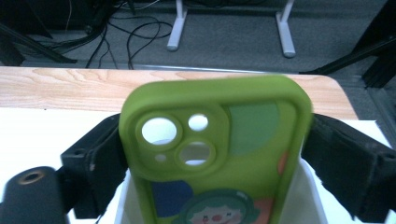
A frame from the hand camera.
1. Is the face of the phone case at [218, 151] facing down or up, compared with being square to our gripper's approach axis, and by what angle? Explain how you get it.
Normal (right, down, forward): (0.08, 0.48, -0.87)
Fingers: (-0.01, -0.31, 0.95)
Result: 11 deg down
